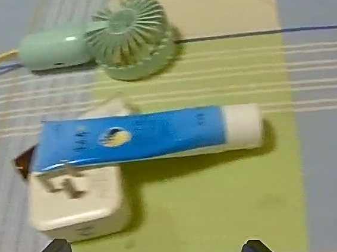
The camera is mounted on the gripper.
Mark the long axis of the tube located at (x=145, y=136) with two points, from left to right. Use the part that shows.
(x=28, y=149) and (x=262, y=124)
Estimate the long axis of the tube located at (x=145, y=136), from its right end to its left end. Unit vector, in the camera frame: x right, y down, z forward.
x=-0.98, y=0.11, z=0.15
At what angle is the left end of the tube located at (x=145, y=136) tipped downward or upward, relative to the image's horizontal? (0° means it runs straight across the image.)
6 degrees down
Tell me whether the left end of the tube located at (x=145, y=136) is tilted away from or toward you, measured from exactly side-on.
away
